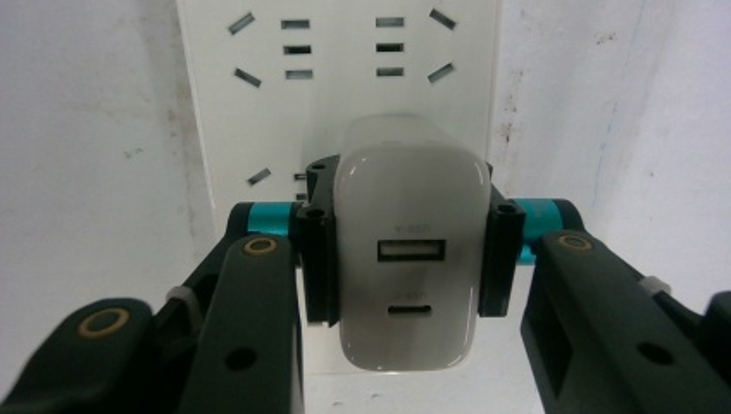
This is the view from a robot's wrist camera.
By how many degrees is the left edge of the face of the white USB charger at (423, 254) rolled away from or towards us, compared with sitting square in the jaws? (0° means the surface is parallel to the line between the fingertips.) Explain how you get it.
Normal (right, down, forward): [0.00, 0.31, -0.95]
Line between the fingertips: [1.00, 0.01, 0.01]
Result: 0°.
